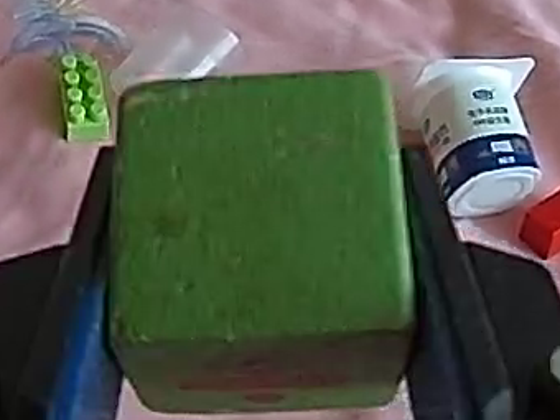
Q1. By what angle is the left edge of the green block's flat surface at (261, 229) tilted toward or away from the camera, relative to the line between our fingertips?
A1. 5 degrees away.

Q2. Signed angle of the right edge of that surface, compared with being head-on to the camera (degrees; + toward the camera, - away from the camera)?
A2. 4

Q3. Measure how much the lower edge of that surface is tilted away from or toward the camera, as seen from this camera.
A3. 15 degrees toward.

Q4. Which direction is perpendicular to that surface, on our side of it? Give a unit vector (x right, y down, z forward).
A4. (-0.06, -0.28, -0.96)

